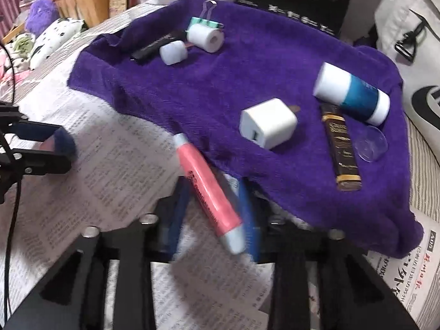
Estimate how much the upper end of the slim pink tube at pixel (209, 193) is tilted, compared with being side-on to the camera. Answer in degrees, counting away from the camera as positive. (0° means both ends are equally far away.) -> 17
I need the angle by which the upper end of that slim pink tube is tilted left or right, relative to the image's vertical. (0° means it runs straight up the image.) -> Left by 29 degrees
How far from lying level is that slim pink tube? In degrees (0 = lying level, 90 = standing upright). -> 2 degrees
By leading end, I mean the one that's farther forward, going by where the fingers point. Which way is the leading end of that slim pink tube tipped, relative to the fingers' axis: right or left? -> Left
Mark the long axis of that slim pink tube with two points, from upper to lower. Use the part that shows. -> (177, 133) and (243, 251)
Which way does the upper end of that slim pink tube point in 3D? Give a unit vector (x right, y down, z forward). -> (-0.49, -0.80, 0.35)
